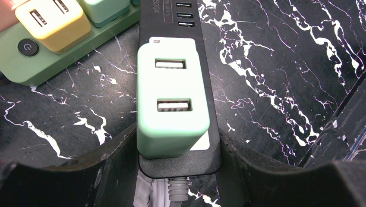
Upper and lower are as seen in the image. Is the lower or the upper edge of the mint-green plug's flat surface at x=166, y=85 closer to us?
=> Lower
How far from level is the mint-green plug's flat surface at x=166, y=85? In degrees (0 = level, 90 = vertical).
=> 22 degrees
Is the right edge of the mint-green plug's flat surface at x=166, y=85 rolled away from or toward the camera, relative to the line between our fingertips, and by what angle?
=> Away by 10 degrees
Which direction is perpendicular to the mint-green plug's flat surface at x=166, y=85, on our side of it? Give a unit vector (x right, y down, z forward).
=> [0.20, -0.37, -0.91]
